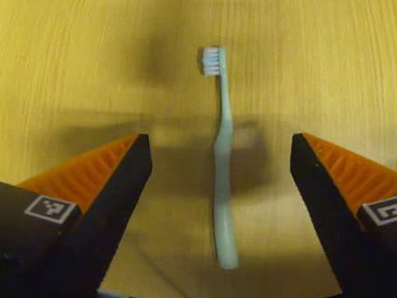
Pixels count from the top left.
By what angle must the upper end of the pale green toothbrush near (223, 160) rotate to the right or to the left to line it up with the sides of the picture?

0°

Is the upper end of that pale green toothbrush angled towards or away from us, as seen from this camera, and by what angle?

8° towards us

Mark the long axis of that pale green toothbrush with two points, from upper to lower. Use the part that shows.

(223, 45) and (223, 270)

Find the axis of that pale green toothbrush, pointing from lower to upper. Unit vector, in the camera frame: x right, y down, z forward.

x=0.02, y=-1.00, z=-0.07

